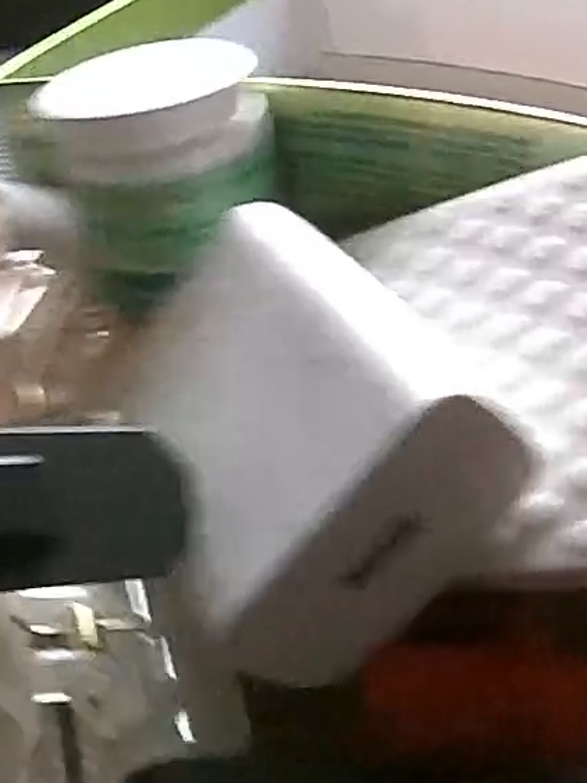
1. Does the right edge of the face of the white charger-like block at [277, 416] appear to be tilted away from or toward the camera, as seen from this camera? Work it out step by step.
Normal (right, down, forward): (-0.69, -0.36, -0.62)
Result: Toward the camera.
